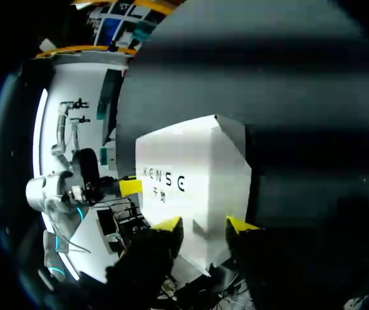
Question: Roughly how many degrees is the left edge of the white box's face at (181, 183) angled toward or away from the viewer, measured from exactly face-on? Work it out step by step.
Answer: Normal (right, down, forward): (-0.81, 0.00, -0.59)
Result: away by 56°

